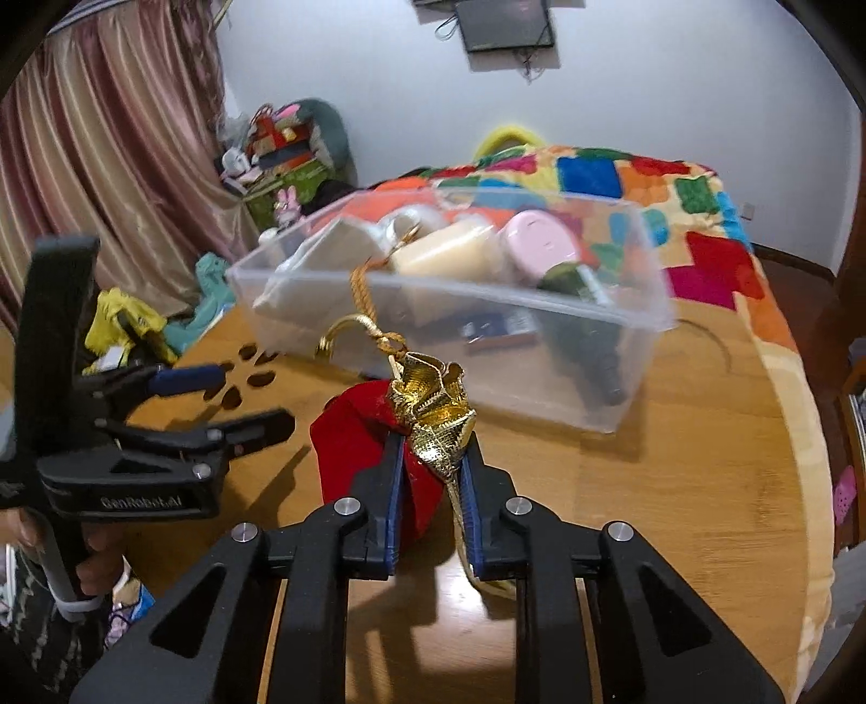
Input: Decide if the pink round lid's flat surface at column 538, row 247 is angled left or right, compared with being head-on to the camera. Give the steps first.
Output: Normal (right, down, forward): x=0.29, y=-0.25, z=-0.92
Result: Right
